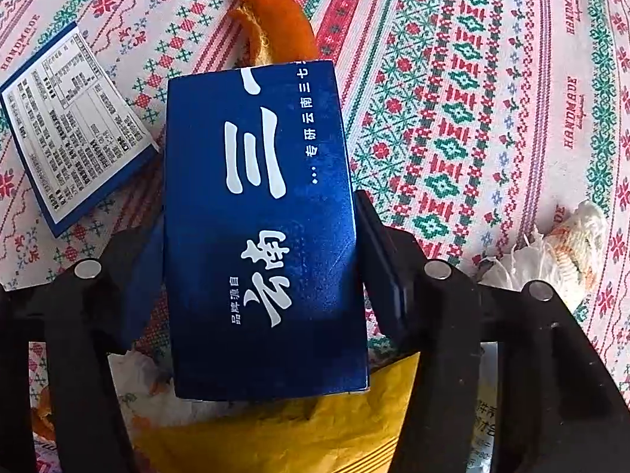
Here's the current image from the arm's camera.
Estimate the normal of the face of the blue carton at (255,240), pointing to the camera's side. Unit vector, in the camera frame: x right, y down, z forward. (0.07, -0.06, -1.00)
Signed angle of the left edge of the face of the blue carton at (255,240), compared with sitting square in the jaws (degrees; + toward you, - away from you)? -4
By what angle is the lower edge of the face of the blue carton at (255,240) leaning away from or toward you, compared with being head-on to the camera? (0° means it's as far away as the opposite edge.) toward by 3 degrees
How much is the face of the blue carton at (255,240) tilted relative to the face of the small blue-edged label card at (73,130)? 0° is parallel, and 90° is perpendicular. 1 degree
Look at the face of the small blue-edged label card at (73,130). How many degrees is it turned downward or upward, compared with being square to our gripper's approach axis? up by 39 degrees
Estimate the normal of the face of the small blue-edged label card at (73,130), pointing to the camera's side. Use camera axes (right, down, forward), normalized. (0.04, -0.07, -1.00)
